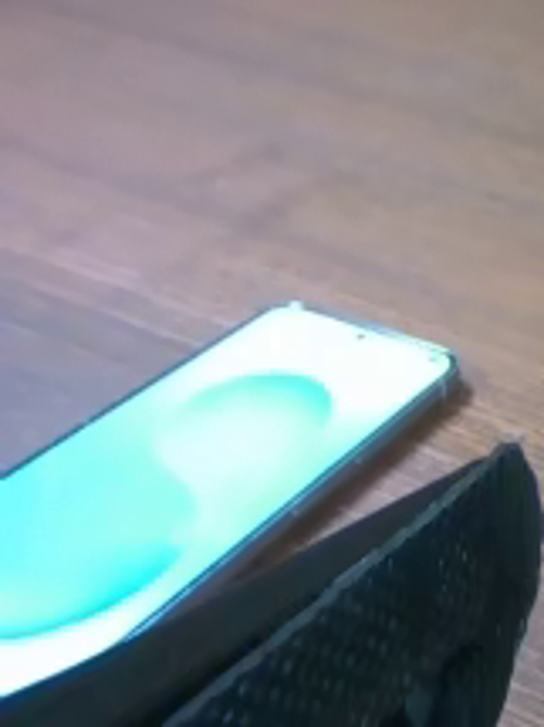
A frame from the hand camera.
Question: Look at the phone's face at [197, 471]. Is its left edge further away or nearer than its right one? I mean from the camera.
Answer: Further away

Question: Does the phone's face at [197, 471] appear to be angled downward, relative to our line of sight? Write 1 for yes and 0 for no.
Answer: 0

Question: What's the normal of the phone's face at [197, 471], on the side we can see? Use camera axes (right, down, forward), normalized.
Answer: [-0.19, -0.77, -0.61]

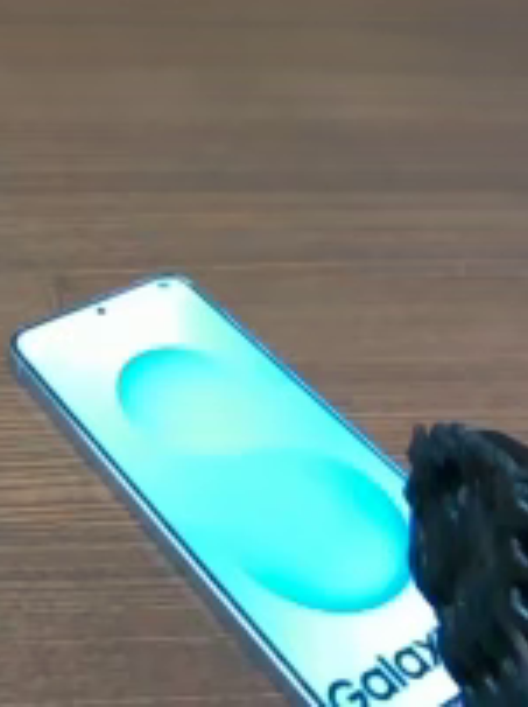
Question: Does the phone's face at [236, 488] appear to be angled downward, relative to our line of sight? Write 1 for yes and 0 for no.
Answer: 0

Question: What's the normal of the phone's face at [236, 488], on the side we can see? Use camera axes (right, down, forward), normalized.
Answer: [0.19, -0.71, -0.68]

